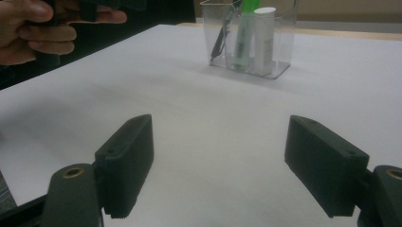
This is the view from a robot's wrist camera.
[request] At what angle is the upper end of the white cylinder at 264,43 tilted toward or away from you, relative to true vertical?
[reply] Toward by 3 degrees.
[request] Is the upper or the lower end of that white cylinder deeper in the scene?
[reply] Lower.
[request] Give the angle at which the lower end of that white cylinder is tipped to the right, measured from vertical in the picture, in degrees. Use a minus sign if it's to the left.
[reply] -3
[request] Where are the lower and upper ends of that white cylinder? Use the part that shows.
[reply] 262,75 and 265,7
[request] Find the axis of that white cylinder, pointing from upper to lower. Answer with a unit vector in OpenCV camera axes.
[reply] (0.15, 0.75, 0.65)
